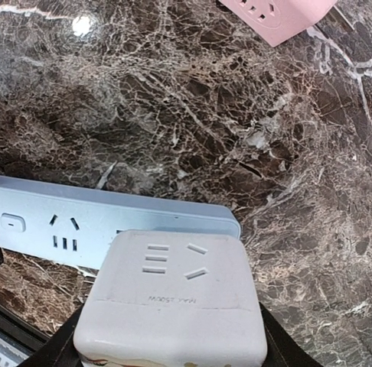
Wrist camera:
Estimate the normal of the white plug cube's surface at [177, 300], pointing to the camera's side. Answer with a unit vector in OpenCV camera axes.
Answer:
x=0.09, y=-0.90, z=-0.43
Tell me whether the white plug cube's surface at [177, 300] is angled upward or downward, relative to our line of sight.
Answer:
up
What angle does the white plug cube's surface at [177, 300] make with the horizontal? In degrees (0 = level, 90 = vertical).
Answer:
80 degrees
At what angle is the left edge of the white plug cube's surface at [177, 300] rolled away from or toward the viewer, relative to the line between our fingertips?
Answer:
4 degrees toward
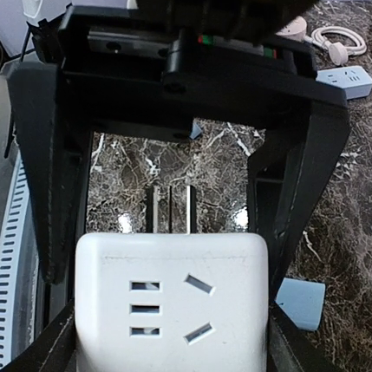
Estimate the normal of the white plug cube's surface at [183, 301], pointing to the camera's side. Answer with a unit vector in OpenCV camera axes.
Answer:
x=0.09, y=-0.24, z=-0.97
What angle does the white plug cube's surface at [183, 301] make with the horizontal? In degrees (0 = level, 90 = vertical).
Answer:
23 degrees
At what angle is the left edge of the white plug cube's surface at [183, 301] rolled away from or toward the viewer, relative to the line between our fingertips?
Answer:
3 degrees toward
